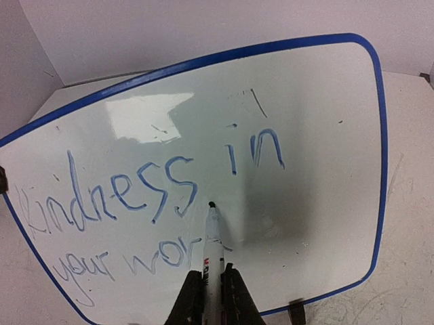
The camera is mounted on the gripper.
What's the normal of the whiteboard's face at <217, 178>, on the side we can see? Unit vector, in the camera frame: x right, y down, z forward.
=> (0.03, 0.30, -0.95)
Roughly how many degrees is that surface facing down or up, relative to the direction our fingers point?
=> up by 9 deg
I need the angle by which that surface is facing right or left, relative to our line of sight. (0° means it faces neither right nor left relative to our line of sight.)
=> right by 2 deg
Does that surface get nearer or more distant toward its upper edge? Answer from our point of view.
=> nearer
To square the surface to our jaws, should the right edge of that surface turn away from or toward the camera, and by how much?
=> 0 deg
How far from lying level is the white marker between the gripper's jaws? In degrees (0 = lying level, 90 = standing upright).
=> 34 deg
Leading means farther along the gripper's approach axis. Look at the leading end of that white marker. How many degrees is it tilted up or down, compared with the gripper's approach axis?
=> down by 9 deg
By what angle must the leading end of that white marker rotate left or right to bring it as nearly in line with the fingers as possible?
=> turn it left by 1 deg
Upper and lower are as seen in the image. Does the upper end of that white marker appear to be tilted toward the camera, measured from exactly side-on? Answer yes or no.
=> no
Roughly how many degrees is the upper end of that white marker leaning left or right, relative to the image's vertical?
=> right by 1 deg
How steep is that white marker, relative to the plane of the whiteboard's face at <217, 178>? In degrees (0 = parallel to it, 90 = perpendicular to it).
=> 89 deg
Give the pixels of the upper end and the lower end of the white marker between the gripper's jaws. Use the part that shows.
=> <214, 202> and <212, 324>
